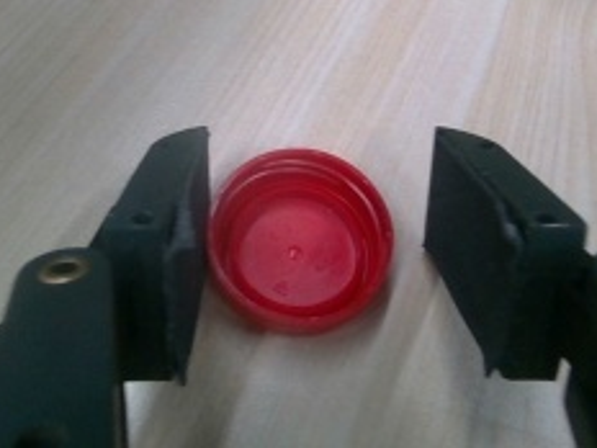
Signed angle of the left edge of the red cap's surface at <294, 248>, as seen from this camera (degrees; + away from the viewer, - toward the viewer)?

-5

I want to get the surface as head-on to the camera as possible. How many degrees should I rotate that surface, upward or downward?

Turn it 20 degrees down.

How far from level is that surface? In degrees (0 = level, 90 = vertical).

1 degree.

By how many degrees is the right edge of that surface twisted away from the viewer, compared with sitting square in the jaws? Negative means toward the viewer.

3

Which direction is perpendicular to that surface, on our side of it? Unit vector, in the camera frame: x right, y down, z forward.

[0.09, -0.38, -0.92]

